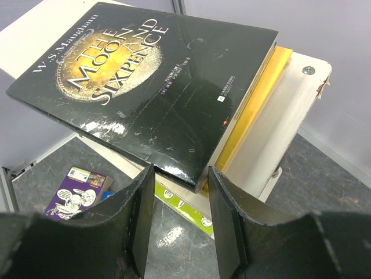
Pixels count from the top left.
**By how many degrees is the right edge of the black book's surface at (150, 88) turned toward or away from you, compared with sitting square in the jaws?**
10 degrees toward.

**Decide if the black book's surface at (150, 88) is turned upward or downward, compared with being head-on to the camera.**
Up.

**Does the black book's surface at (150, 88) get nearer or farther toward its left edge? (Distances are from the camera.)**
Farther.

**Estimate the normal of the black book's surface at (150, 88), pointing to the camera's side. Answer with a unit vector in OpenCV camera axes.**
x=-0.18, y=-0.48, z=-0.86

